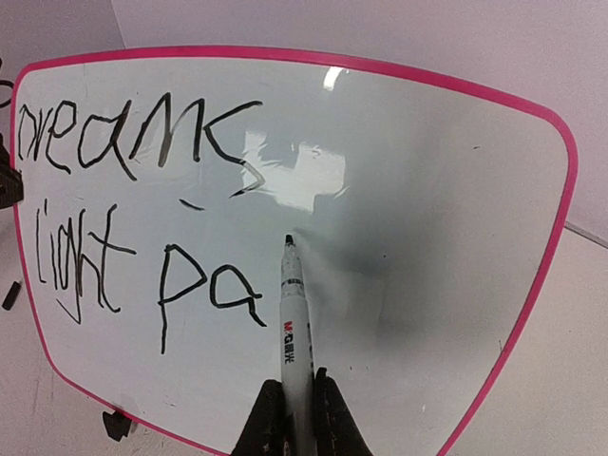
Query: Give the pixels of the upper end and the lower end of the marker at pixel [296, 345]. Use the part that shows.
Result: [291, 234] and [301, 455]
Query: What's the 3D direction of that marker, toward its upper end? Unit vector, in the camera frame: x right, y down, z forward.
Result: (-0.06, -0.64, 0.77)
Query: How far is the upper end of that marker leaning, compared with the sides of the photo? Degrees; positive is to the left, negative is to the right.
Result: 3
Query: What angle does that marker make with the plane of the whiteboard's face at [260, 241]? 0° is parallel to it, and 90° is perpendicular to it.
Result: 63°.
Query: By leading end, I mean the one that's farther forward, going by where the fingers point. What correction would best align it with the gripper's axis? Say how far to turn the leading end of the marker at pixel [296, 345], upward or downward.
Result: Turn it down by 13°.
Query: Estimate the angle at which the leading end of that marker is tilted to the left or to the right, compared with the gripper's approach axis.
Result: Left by 2°.
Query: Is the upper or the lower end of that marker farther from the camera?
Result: Upper.
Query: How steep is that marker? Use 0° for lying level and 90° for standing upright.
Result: 14°.
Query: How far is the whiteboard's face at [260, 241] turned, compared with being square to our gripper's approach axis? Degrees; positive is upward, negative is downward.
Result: 10
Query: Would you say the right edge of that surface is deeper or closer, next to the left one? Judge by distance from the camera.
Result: Closer.
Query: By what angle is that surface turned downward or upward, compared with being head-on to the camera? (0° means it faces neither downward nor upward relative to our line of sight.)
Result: Down by 20°.
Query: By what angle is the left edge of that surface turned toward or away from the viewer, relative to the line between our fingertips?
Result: Away by 11°.
